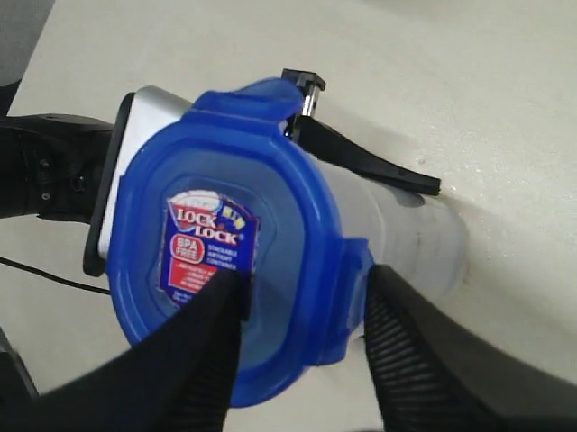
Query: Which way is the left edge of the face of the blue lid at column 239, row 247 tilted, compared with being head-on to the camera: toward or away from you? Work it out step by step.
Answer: Normal (right, down, forward): (-0.50, 0.01, -0.87)
Result: Away from me
